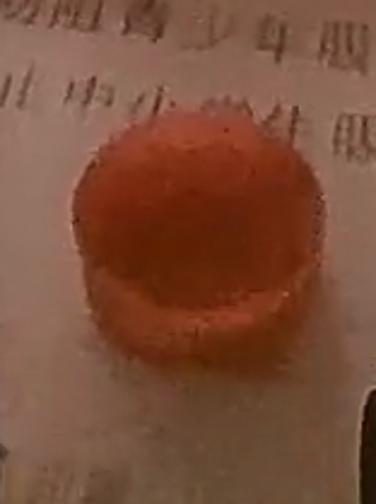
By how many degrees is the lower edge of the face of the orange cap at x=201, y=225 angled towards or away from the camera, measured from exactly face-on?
29° towards
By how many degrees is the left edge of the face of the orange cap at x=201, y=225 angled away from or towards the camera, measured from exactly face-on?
4° away
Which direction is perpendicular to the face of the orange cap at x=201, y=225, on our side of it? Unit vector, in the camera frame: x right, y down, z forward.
x=-0.06, y=-0.46, z=-0.88
